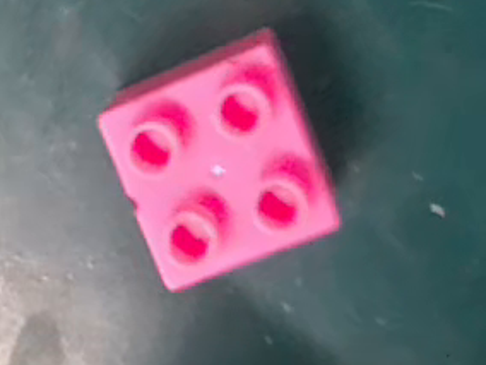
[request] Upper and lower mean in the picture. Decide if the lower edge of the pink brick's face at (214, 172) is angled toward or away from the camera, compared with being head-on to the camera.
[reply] away
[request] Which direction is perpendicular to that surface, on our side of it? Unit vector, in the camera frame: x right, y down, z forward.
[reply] (0.00, 0.22, -0.98)
